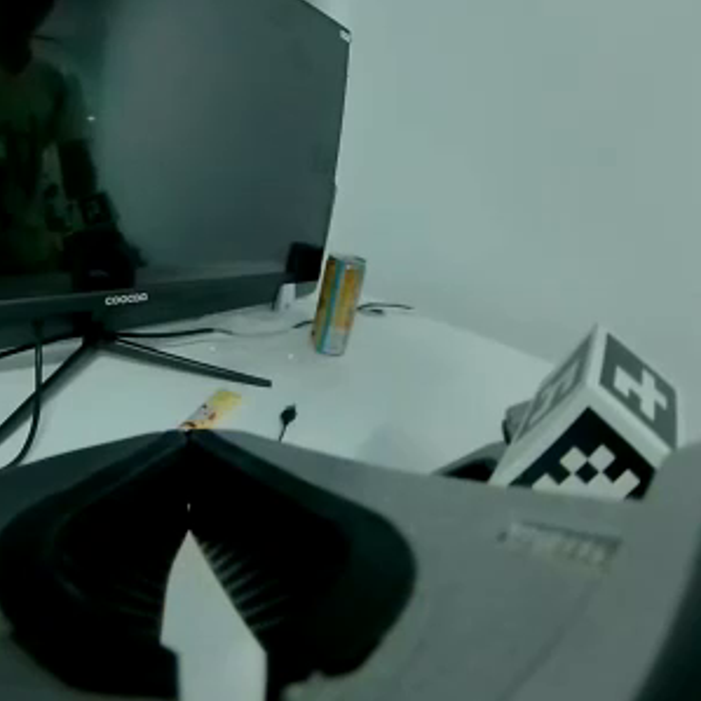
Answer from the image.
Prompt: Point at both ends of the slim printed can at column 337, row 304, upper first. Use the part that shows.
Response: column 349, row 255 and column 325, row 354

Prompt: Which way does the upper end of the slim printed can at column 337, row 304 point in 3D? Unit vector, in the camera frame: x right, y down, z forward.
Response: (0.26, -0.89, -0.38)

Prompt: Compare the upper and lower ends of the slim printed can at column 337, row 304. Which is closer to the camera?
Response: the upper end

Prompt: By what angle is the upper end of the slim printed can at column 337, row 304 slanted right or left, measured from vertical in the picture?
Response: 14 degrees right

